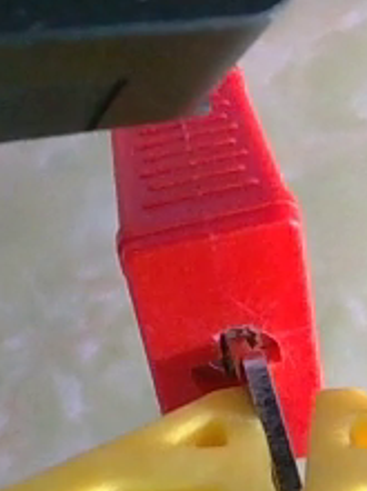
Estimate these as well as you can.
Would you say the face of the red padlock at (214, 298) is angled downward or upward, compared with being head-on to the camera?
Down
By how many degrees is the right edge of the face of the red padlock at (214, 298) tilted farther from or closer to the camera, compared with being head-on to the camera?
6 deg farther
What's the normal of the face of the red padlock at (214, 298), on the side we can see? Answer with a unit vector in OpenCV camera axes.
x=0.06, y=0.53, z=-0.85
